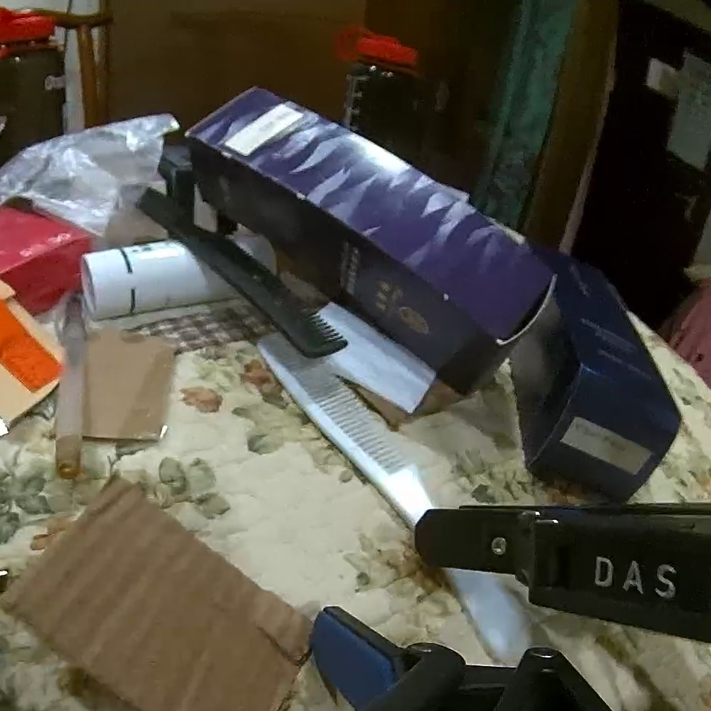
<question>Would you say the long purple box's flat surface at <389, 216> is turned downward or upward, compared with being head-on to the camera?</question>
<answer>Upward.</answer>
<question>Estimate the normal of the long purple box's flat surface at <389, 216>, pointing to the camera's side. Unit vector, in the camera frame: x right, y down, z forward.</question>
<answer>[0.08, -0.43, -0.90]</answer>
